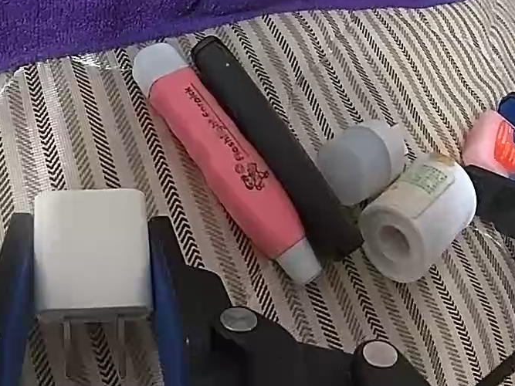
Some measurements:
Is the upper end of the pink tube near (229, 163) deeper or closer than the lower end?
deeper

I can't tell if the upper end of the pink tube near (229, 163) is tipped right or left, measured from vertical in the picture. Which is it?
left

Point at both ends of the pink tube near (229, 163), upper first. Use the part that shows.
(144, 48) and (309, 281)

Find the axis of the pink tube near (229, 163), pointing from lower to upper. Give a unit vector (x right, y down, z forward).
x=-0.58, y=-0.80, z=0.14

